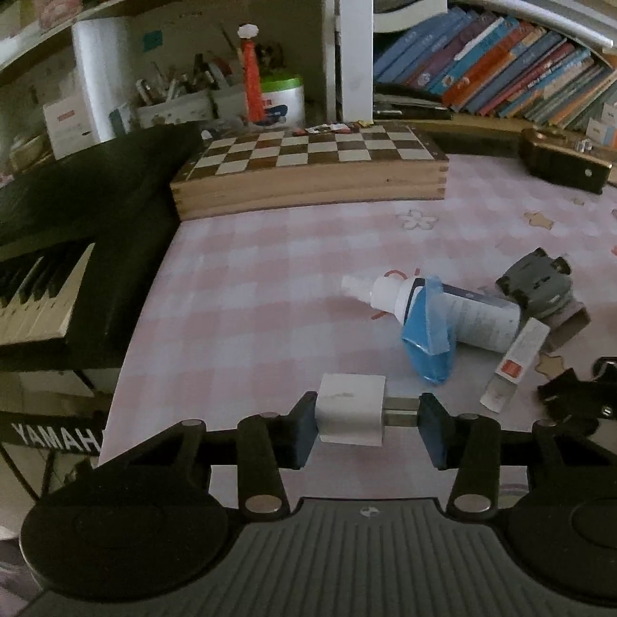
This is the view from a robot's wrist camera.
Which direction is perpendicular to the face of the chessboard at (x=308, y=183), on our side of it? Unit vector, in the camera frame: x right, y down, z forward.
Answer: [0.00, 0.62, -0.79]
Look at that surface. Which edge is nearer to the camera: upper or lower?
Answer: Upper.
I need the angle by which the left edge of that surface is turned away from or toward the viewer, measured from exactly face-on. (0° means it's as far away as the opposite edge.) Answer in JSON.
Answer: {"direction": "away", "degrees": 1}
